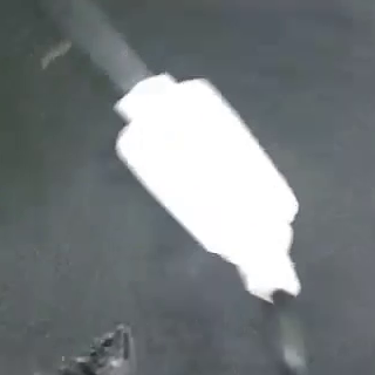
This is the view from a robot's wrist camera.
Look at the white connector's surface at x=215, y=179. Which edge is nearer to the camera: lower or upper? Upper.
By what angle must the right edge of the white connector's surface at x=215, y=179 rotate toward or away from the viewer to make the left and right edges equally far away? Turn it toward the viewer by 5°.
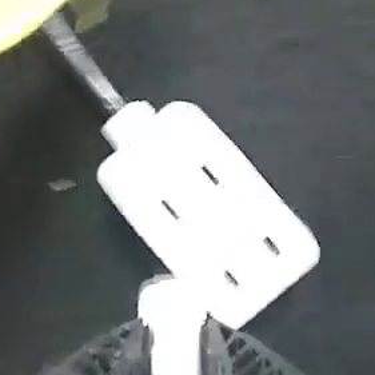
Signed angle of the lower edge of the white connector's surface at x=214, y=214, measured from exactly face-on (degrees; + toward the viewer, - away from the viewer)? -6
